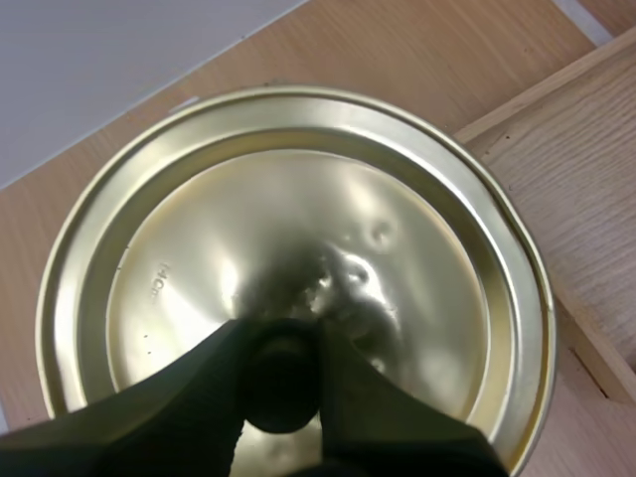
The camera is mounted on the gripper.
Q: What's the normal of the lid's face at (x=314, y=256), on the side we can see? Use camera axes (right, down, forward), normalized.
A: [-0.03, -0.02, -1.00]
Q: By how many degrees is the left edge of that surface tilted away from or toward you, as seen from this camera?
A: 2 degrees away
